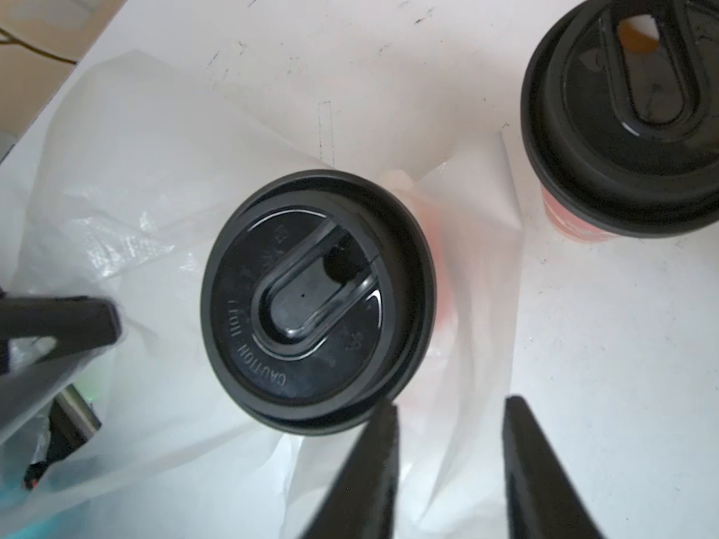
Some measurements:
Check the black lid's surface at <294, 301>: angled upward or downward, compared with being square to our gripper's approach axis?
Upward.
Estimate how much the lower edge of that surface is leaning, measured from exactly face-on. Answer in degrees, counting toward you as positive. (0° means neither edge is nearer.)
-5
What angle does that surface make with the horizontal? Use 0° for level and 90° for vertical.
6 deg.
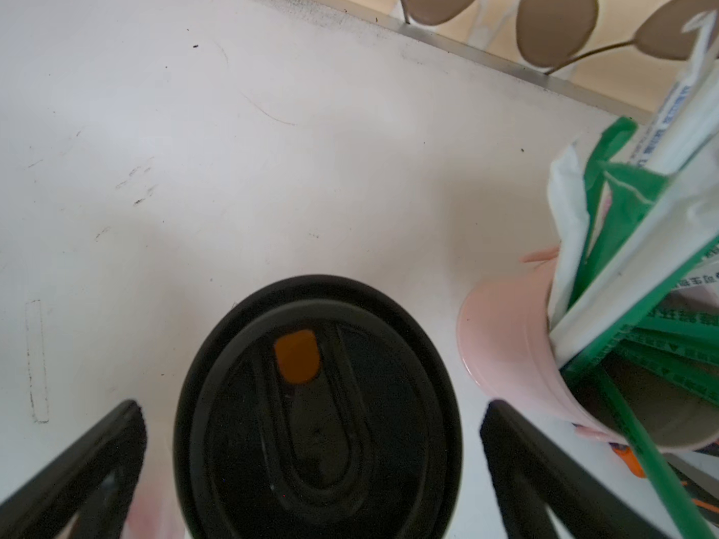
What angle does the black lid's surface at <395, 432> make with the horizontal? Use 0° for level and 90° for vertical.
2 deg.
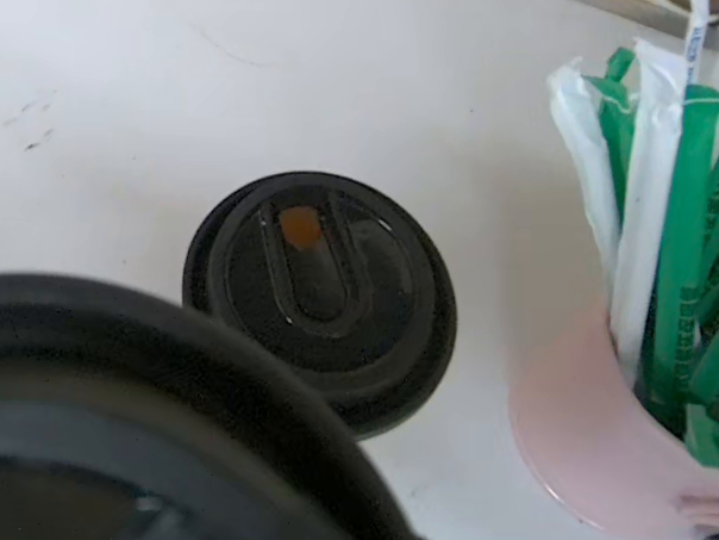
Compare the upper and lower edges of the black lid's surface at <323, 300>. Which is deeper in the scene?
The upper edge.
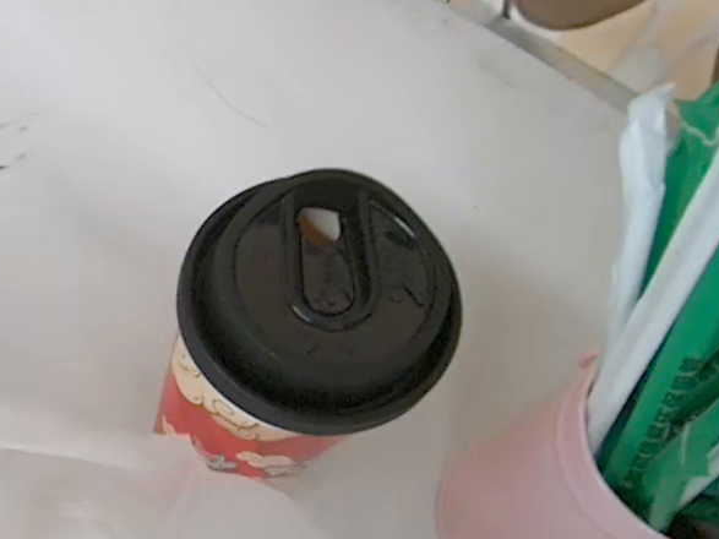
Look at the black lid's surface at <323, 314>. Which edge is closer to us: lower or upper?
The lower edge.
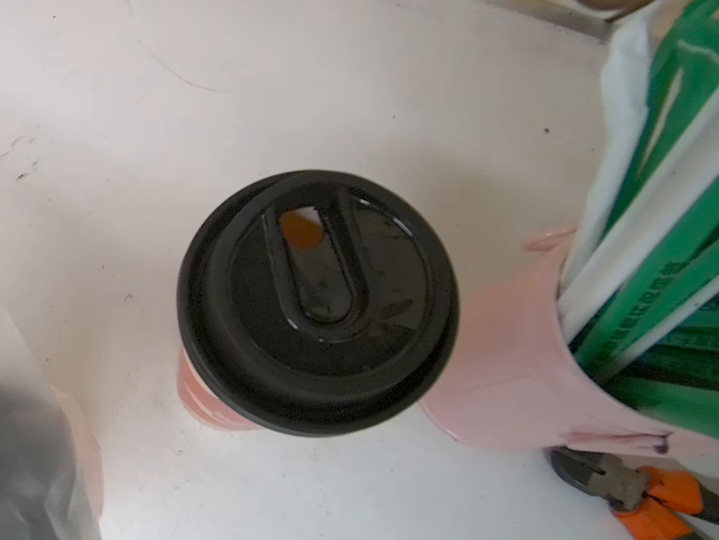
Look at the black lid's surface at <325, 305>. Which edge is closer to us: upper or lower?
The lower edge.
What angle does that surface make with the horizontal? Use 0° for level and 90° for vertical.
2 deg.
